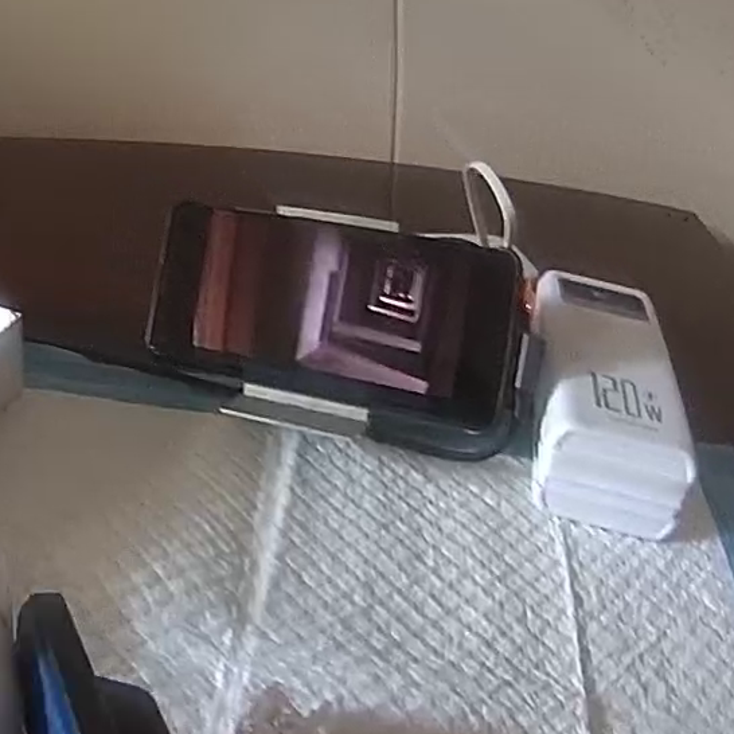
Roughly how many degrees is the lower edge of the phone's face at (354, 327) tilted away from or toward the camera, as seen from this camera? toward the camera by 7°
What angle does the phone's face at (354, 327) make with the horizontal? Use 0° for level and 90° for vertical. 57°
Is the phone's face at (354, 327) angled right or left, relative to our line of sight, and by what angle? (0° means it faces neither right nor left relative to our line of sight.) left by 7°
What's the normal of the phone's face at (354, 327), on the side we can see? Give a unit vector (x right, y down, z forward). (-0.11, -0.08, -0.99)
